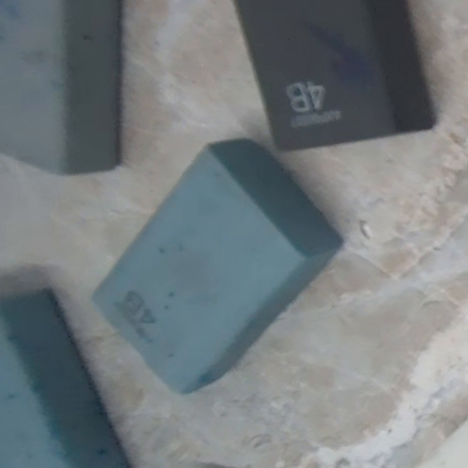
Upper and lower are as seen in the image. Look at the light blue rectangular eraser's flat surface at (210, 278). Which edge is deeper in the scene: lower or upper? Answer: Lower
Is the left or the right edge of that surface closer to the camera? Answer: Right
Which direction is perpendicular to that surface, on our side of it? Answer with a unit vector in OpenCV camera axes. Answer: (-0.73, 0.25, -0.64)
